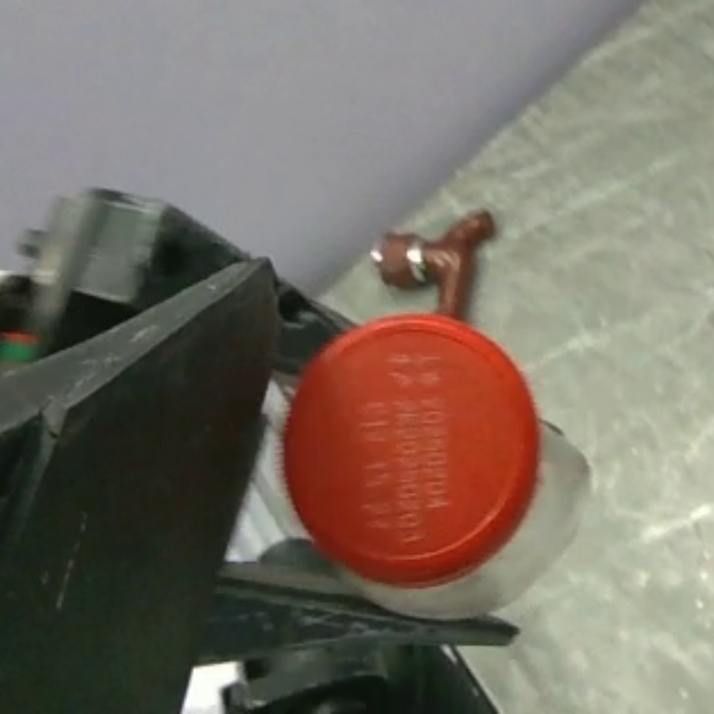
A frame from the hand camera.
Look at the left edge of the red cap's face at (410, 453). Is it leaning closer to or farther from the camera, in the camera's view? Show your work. Normal (right, down, forward): x=-0.24, y=-0.19, z=-0.95
Result: farther from the camera
